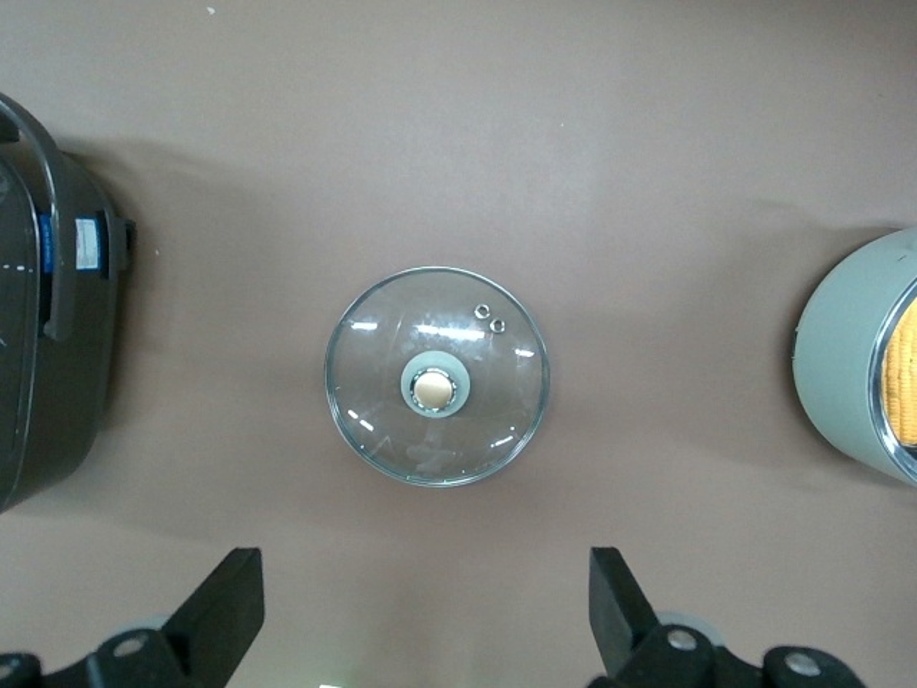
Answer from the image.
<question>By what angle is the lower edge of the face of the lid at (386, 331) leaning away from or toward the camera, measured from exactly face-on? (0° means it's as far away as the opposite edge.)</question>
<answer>away from the camera by 8 degrees</answer>
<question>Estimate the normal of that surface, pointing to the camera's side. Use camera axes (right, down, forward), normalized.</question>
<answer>[-0.03, 0.15, -0.99]</answer>
